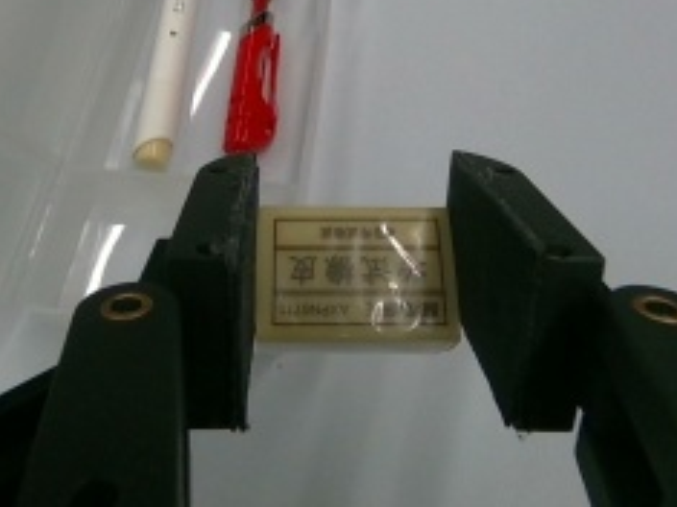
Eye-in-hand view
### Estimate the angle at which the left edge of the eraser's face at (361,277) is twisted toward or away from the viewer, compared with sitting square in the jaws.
1 degree away

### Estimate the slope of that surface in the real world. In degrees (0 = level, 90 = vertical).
6 degrees

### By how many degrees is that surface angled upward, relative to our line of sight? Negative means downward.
14

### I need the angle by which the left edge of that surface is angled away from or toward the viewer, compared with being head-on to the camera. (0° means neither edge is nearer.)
4 degrees toward

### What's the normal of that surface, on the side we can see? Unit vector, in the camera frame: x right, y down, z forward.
(0.04, -0.27, -0.96)

